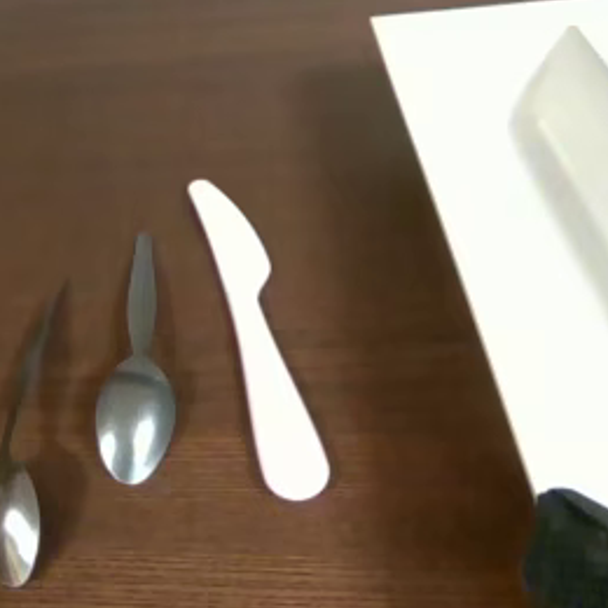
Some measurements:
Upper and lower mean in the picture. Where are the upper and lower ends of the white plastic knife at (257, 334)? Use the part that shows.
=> (215, 175) and (300, 501)
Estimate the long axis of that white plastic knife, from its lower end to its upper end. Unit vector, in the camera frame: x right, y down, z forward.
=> x=-0.23, y=-0.71, z=0.66
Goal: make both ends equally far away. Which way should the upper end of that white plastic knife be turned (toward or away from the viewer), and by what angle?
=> turn it 42 degrees toward the viewer
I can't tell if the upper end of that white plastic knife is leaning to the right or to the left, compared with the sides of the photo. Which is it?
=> to the left
